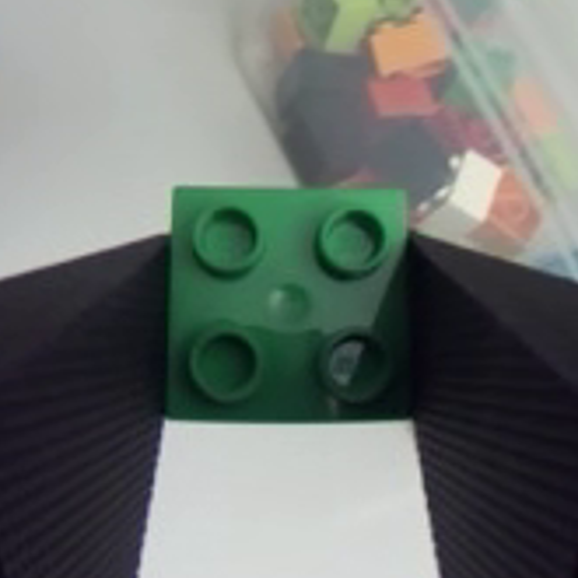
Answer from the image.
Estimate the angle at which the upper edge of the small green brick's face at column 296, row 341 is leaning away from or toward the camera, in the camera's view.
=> Toward the camera by 7 deg
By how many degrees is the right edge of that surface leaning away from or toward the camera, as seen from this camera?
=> Away from the camera by 2 deg
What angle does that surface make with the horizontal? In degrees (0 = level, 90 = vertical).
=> 29 deg
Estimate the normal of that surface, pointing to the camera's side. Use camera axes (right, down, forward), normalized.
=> [0.03, 0.06, -1.00]
